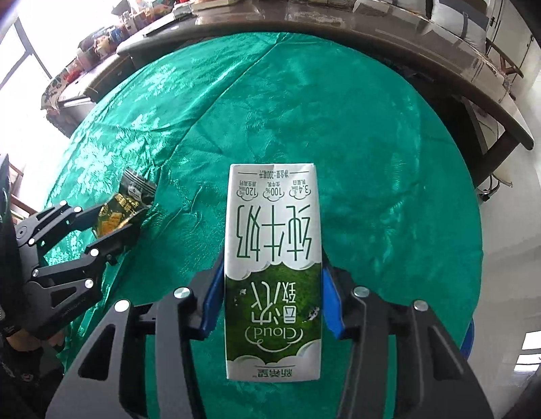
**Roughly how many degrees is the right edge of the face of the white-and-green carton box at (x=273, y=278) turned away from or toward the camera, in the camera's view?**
0°

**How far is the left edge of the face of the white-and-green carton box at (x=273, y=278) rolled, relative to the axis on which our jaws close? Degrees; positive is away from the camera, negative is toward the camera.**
2

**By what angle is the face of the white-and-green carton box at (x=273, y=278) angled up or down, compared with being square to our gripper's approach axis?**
Up by 35°

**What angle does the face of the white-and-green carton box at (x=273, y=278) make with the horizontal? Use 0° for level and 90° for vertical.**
4°

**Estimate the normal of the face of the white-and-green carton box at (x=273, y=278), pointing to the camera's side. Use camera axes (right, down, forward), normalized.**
x=-0.02, y=-0.31, z=-0.95

